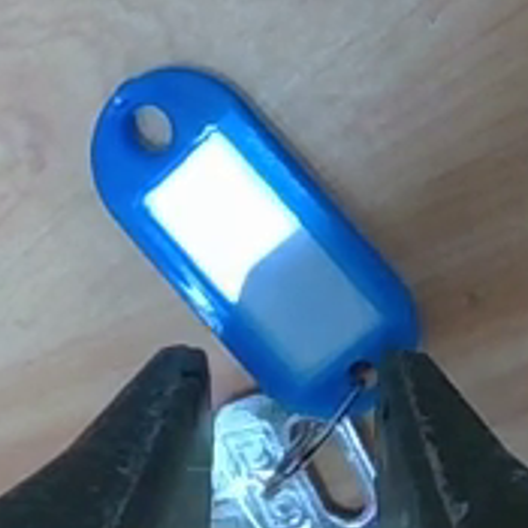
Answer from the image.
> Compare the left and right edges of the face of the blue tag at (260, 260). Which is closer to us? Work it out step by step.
Normal (right, down, forward): x=-0.30, y=0.28, z=-0.91
Result: The right edge
